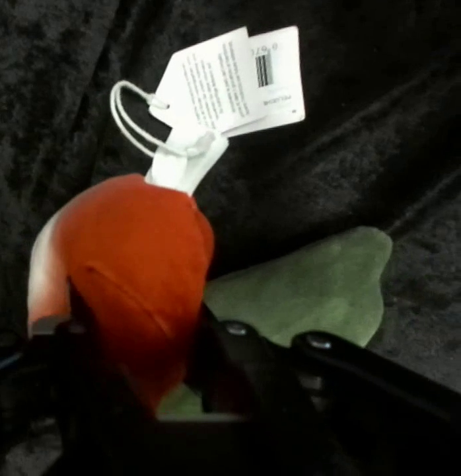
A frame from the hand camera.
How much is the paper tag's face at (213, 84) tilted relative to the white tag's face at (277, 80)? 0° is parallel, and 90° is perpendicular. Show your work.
Normal (right, down, forward): x=0.28, y=0.32, z=-0.91
Other normal: x=0.28, y=0.31, z=-0.91
Result: 0°
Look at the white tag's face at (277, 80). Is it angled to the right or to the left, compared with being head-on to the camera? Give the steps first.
Normal (right, down, forward): x=0.28, y=0.31, z=-0.91
Result: Right
